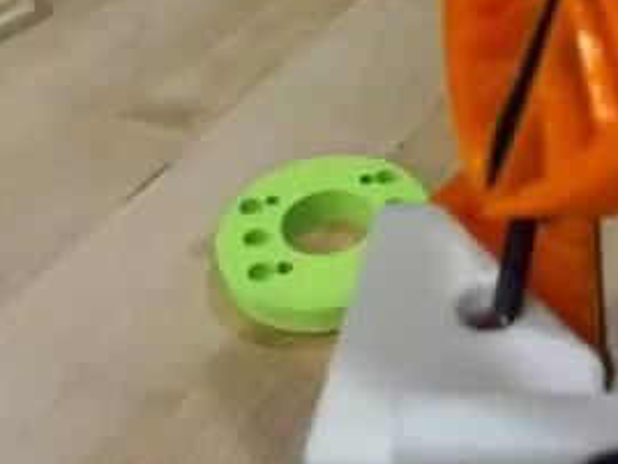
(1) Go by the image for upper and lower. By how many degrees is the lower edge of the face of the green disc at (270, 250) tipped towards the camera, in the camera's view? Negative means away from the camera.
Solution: 43
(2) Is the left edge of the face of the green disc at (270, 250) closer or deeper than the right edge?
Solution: Deeper.
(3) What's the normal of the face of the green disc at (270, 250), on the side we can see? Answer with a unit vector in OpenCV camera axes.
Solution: (-0.14, -0.68, -0.72)
